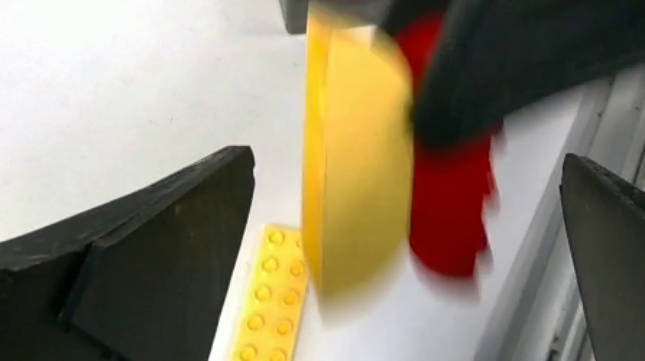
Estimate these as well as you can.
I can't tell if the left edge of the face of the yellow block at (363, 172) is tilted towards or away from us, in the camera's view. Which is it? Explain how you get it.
Normal (right, down, forward): [0.28, 0.26, -0.93]
Result: towards

